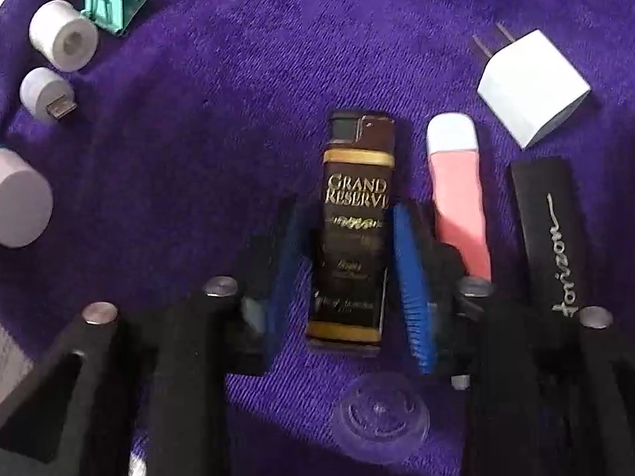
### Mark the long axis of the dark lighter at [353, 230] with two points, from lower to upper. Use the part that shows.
[343, 349] and [362, 111]

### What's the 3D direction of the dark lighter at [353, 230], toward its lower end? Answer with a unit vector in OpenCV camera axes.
(-0.10, 0.99, -0.11)

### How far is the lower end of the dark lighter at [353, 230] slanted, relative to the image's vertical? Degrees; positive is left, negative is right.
5

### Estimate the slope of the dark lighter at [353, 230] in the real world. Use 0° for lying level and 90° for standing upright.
1 degree

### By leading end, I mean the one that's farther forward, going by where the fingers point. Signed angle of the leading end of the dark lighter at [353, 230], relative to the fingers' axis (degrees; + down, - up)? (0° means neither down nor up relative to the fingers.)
-50

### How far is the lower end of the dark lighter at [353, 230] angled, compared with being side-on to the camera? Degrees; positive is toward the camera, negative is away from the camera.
9

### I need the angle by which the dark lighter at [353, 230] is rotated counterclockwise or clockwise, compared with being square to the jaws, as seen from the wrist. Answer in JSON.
{"direction": "clockwise", "degrees": 6}

